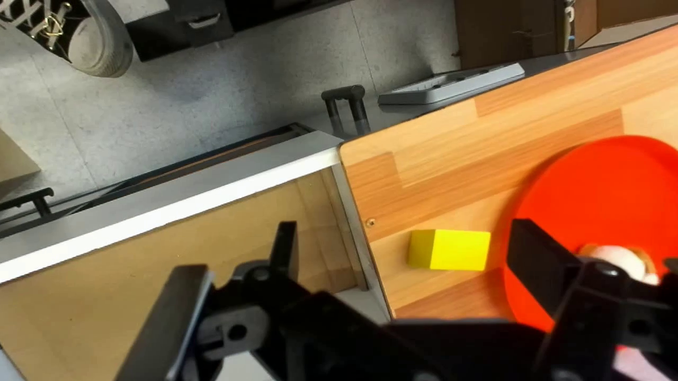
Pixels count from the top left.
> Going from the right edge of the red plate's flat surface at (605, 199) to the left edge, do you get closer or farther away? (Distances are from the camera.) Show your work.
Normal (right, down, forward): [0.16, 0.21, -0.97]
Result: closer
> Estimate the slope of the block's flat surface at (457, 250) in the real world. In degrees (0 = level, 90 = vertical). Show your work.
Normal (right, down, forward): [0.18, 0.18, -0.97]
Up: [0.15, 0.16, -0.98]
Result: 2°
